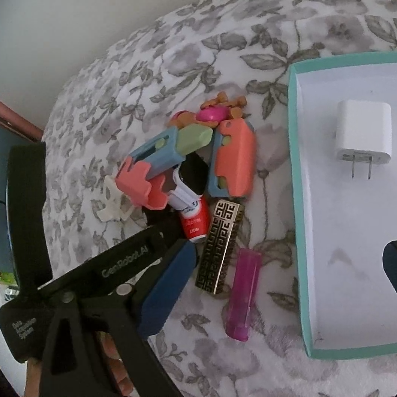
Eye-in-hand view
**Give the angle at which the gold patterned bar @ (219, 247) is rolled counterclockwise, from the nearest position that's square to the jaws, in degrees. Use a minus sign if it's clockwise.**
-18

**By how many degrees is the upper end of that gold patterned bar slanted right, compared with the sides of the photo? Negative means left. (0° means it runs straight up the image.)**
15

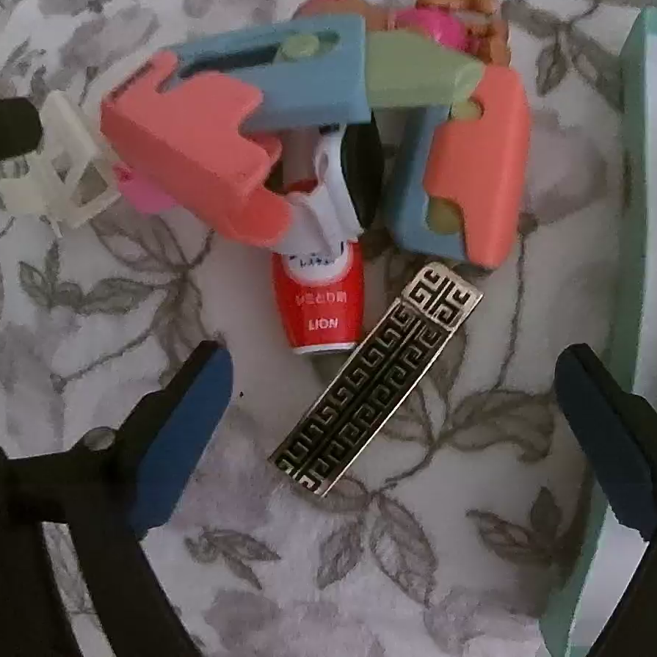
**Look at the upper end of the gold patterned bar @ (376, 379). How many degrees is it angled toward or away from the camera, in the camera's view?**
6 deg toward

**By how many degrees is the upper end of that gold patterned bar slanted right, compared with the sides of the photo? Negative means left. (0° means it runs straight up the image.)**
37

